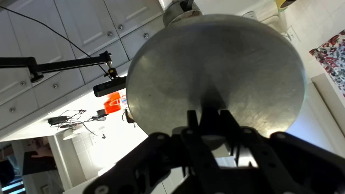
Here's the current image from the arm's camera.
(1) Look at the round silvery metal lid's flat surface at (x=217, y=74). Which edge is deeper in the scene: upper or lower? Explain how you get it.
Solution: Normal (right, down, forward): (-0.09, 0.58, -0.81)
Result: the lower edge
